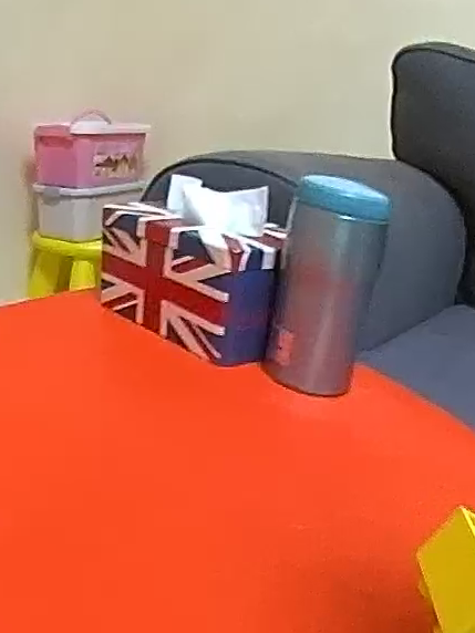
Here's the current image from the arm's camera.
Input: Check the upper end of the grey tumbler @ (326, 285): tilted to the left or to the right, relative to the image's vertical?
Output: Right.
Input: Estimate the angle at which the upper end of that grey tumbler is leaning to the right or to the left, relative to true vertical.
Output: Left by 2 degrees.
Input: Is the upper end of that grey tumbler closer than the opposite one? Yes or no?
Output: Yes.
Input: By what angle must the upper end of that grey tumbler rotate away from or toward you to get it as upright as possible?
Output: 0 degrees.
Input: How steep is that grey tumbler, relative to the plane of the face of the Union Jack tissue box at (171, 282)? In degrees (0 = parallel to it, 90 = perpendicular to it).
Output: 0 degrees.
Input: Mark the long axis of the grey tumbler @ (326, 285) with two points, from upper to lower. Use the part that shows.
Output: (342, 178) and (306, 392)
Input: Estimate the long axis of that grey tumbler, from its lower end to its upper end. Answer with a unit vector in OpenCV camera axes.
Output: x=0.12, y=-0.94, z=-0.32
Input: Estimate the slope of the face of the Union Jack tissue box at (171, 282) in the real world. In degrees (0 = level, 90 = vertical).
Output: 89 degrees.
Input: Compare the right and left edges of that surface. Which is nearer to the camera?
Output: Right.
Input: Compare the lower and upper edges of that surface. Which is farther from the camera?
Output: Lower.
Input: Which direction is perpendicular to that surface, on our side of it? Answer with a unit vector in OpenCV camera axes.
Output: x=-0.73, y=0.14, z=-0.67
